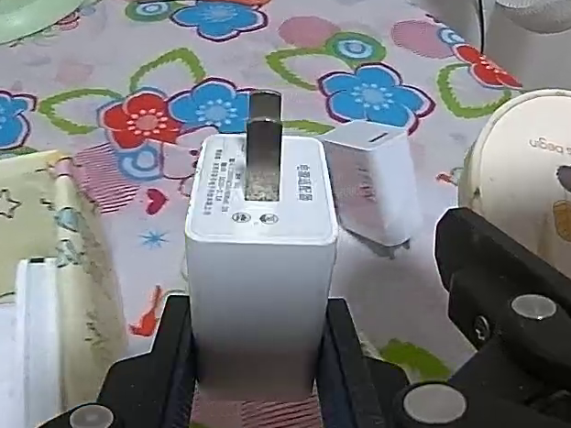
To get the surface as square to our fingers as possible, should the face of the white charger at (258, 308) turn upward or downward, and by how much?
turn it 19 deg up
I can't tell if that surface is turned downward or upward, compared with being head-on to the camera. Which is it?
down
